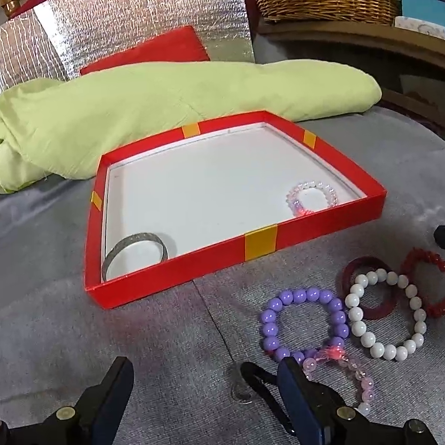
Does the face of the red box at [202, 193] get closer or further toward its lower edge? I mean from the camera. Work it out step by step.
Normal (right, down, forward): [-0.15, -0.76, -0.64]
Result: closer
